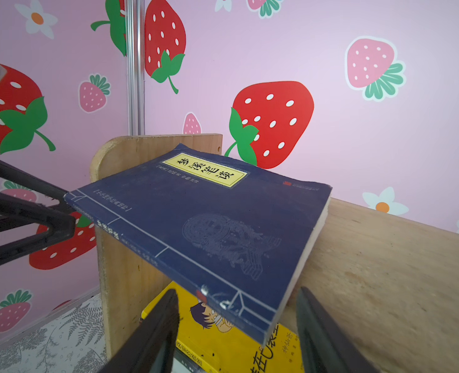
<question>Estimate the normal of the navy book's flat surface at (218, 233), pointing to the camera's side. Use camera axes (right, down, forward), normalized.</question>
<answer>x=-0.03, y=-0.88, z=-0.47</answer>
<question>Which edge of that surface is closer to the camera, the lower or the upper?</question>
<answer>lower</answer>
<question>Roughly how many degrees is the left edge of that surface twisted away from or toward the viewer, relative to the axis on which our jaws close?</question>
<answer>away by 1°</answer>
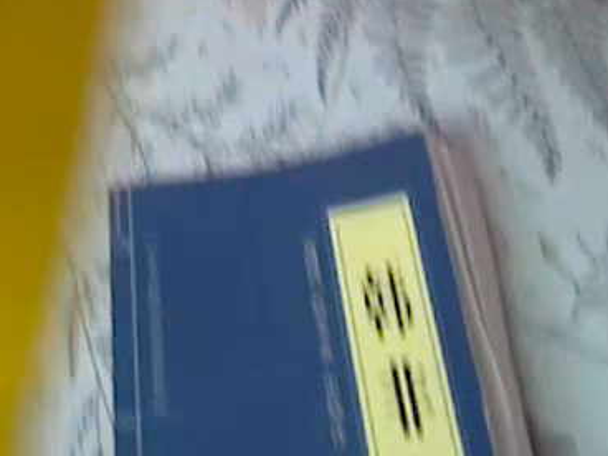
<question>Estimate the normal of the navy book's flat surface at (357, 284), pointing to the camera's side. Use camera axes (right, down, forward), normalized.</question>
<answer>x=-0.61, y=-0.23, z=-0.76</answer>
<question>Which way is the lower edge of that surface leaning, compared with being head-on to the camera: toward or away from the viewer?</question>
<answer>toward</answer>
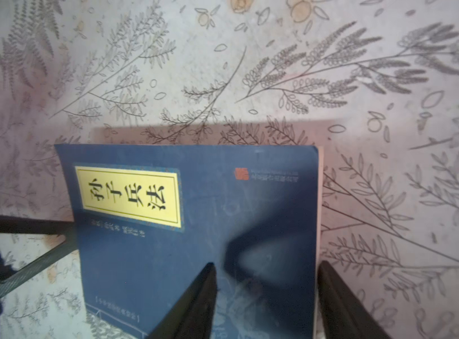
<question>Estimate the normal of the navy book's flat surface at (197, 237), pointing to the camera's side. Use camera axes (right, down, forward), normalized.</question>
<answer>x=-0.51, y=0.14, z=-0.85</answer>
